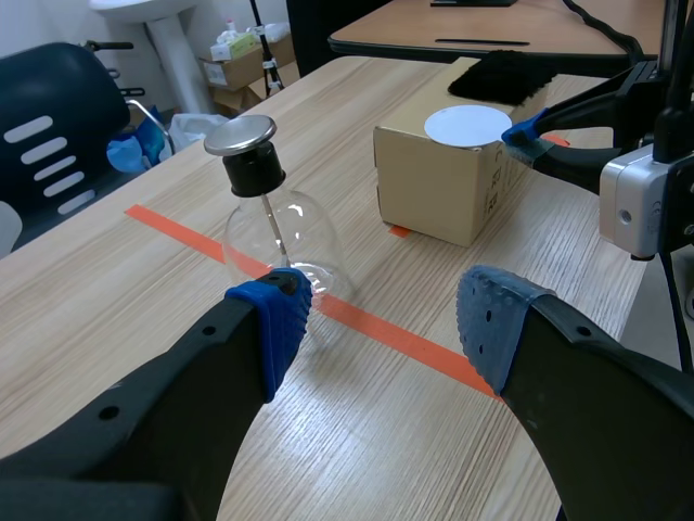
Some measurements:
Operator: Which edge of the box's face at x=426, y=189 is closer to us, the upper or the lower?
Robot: The upper edge.
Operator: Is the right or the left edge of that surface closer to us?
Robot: The right edge.
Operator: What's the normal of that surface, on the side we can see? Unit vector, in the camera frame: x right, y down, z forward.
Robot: [-0.56, 0.62, -0.55]
